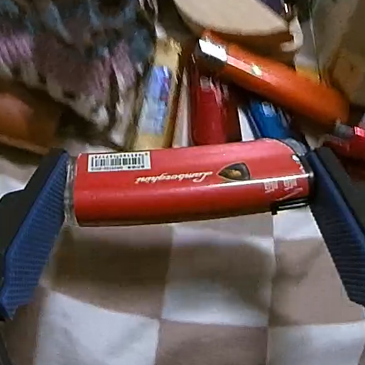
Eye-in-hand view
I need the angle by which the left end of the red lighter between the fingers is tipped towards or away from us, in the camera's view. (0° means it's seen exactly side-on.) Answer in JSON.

{"direction": "towards", "degrees": 7}

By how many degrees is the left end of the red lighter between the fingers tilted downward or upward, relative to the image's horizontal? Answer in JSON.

{"direction": "down", "degrees": 6}

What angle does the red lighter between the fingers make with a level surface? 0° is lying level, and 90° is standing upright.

6°

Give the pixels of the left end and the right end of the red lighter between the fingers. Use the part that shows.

x=69, y=192 and x=312, y=168

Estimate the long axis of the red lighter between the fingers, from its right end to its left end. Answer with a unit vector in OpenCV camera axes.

x=-0.99, y=0.10, z=-0.09

